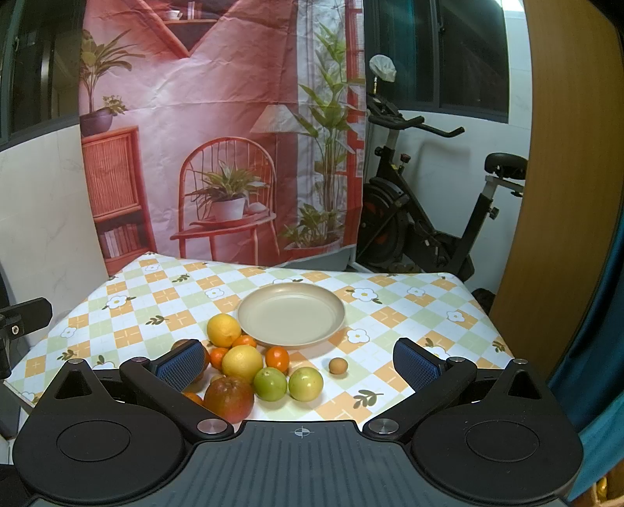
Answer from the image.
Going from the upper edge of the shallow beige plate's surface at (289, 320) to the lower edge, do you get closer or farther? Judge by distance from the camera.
closer

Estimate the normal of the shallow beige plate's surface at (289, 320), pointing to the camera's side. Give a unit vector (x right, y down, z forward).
(0.03, -0.90, -0.44)

